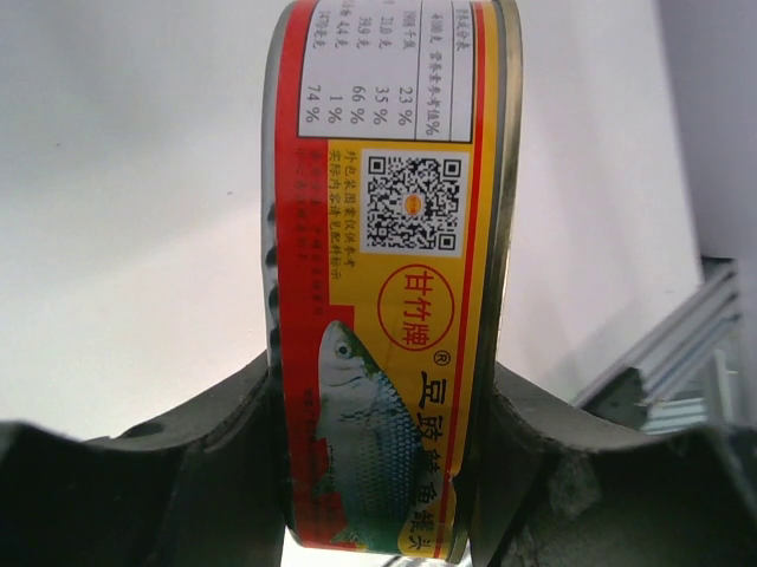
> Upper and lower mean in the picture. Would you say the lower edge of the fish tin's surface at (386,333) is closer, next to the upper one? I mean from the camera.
No.
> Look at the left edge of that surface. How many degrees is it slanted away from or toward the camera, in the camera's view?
2 degrees away.
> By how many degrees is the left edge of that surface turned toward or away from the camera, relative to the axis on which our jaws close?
2 degrees away.
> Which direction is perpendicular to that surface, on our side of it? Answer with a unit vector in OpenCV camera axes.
x=-0.05, y=0.30, z=-0.95
